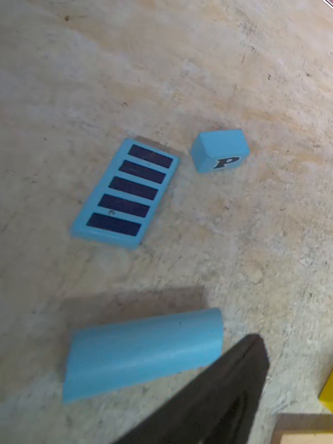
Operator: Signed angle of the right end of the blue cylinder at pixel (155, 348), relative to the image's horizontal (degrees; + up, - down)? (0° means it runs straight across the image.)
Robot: 13
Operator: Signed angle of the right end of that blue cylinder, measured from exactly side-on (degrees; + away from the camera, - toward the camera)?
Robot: 8
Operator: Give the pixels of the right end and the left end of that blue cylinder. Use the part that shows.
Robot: (223, 332) and (66, 369)
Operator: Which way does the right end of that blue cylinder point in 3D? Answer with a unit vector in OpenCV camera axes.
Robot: (0.99, 0.05, 0.13)
